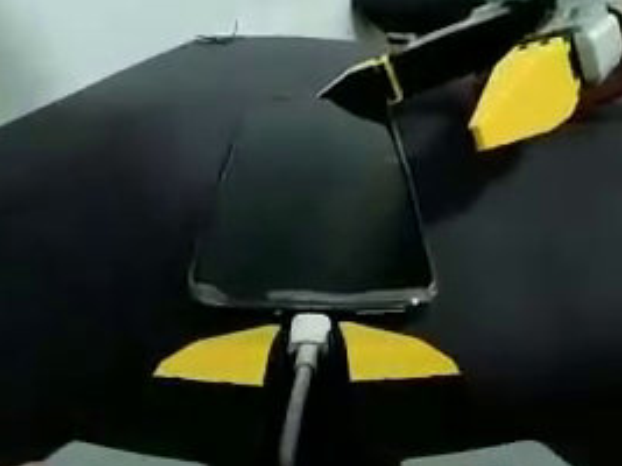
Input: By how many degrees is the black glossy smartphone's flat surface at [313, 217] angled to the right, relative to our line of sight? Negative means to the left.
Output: 0
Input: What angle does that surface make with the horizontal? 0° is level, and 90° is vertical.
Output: 1°
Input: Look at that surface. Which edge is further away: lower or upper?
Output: Upper
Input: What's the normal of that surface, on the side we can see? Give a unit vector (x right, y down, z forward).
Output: x=0.00, y=-0.81, z=-0.59
